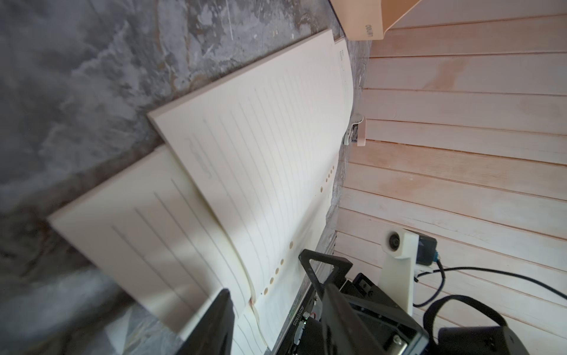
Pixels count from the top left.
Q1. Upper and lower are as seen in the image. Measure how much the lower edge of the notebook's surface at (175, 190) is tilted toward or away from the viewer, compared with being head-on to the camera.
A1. away from the viewer by 11°

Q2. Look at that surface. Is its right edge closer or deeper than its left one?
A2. deeper

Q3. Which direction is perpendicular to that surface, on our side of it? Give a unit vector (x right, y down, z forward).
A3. [0.84, 0.13, -0.53]

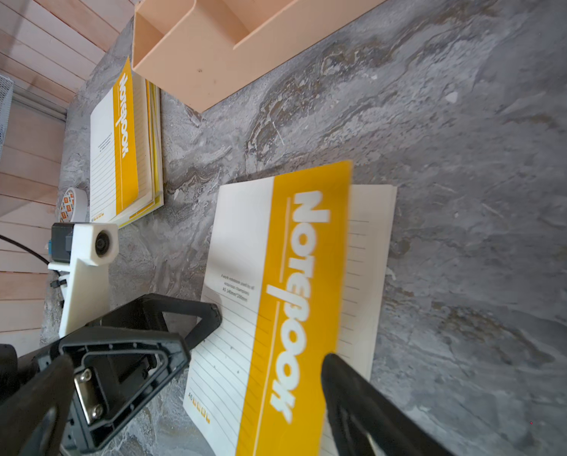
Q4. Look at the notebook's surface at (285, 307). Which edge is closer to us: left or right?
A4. the right edge

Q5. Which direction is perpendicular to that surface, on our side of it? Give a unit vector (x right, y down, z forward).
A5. [-0.45, -0.16, -0.88]

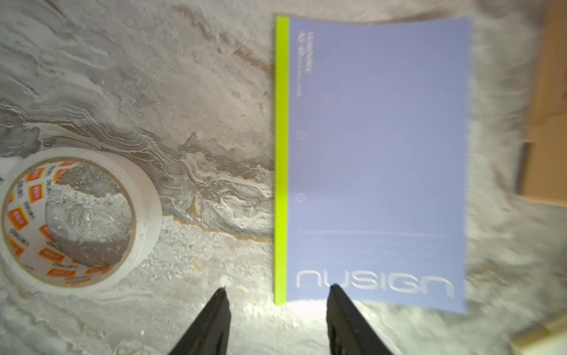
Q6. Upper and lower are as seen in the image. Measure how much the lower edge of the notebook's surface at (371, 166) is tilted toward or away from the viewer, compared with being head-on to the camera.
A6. 0°

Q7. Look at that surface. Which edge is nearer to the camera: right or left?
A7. the left edge

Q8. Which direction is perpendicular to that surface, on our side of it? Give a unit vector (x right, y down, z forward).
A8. [0.13, 0.04, -0.99]

